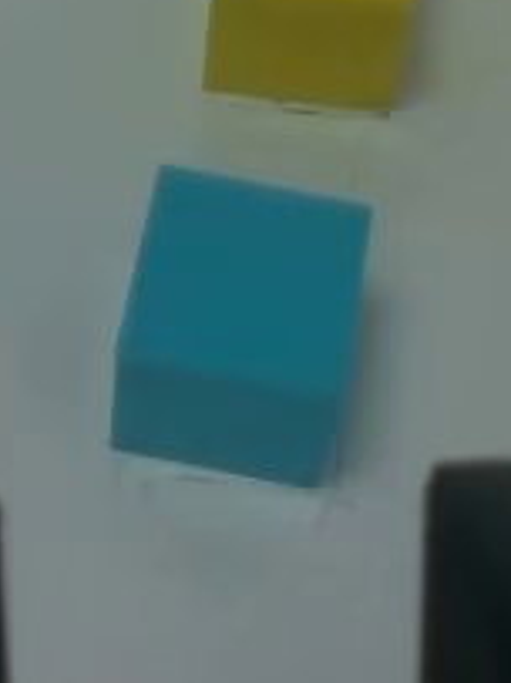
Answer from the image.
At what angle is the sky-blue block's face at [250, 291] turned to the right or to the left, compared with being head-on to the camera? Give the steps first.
Normal (right, down, forward): x=0.05, y=-0.46, z=-0.89
Result: 3 degrees right

